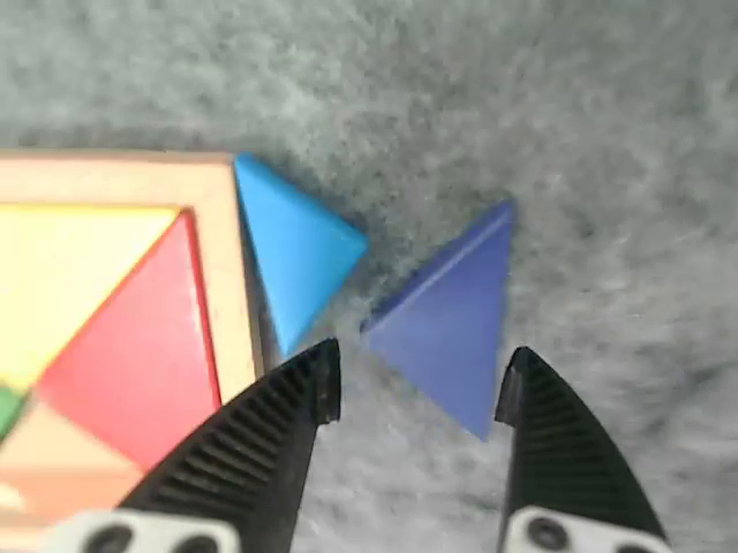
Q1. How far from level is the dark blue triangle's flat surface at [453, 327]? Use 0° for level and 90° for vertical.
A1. 3 degrees.

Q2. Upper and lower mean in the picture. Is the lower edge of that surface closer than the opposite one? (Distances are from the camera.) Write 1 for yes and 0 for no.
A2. 0

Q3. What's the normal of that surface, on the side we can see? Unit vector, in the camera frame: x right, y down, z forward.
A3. (-0.02, 0.42, -0.91)

